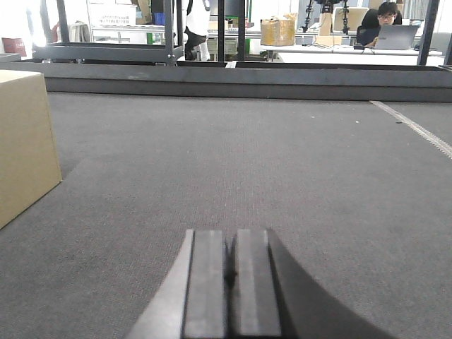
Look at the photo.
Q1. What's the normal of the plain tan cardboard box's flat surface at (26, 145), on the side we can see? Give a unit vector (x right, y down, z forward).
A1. (0.99, 0.03, -0.12)

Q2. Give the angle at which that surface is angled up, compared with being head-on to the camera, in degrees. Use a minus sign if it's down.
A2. -1

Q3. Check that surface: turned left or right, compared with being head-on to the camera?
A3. right

